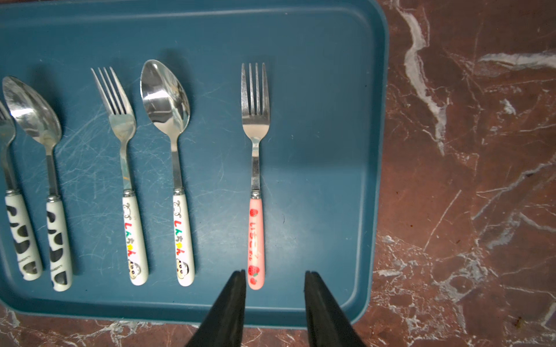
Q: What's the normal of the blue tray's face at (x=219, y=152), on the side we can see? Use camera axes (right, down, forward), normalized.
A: [-0.03, 0.17, -0.99]
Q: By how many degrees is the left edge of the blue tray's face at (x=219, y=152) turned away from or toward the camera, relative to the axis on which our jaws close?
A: Away by 3 deg
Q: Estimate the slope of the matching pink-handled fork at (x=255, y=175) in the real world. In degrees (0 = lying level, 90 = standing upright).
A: 6 deg
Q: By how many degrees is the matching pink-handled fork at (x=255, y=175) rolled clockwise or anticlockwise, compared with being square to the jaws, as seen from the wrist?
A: 0 deg
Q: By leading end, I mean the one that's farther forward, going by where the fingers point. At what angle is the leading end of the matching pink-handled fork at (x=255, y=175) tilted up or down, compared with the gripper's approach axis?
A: Up by 67 deg
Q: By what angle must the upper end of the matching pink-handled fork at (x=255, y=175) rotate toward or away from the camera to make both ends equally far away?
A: Turn it away from the camera by 6 deg
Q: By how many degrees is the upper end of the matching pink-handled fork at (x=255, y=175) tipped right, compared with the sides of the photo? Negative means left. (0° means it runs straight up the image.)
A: 0
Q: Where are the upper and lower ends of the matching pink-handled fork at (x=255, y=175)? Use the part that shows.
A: (x=255, y=62) and (x=255, y=289)
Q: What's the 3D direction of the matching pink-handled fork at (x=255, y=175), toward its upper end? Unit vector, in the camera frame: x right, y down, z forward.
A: [0.01, -1.00, -0.07]
